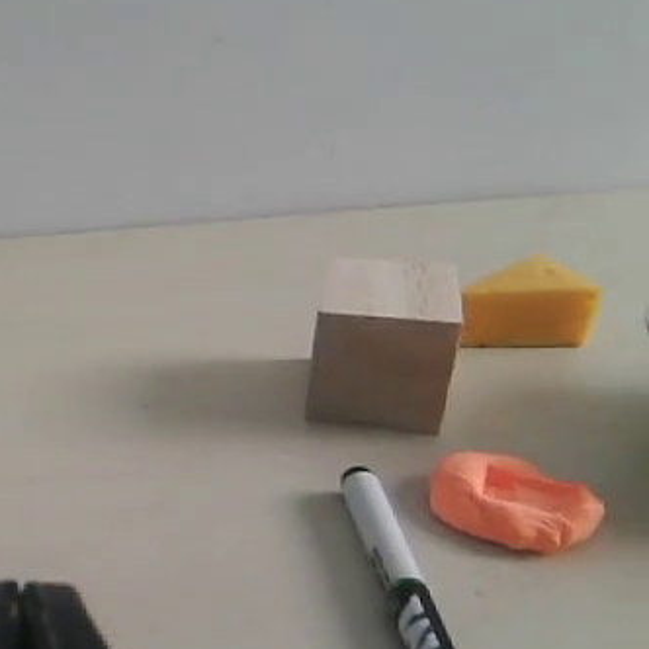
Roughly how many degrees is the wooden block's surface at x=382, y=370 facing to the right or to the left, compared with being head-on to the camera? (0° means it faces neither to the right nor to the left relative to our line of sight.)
0 degrees.
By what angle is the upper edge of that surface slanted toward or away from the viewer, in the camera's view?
Toward the viewer by 31 degrees.
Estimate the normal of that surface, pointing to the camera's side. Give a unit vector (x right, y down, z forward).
(-0.05, 0.48, -0.87)
